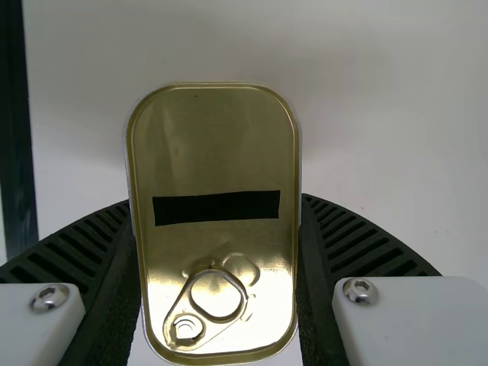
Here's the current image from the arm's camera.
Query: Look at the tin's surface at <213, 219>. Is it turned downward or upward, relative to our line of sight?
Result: down
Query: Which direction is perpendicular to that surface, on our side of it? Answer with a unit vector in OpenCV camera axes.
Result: (0.12, 0.10, -0.99)
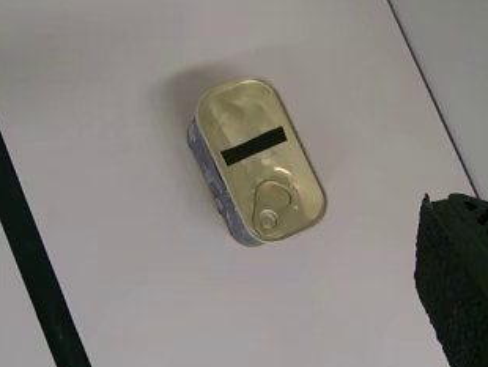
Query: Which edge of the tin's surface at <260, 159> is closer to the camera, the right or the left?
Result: left
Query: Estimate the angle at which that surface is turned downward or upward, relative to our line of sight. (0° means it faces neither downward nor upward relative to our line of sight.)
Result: up by 13 deg
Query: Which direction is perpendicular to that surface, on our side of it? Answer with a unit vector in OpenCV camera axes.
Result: (0.23, -0.19, -0.95)
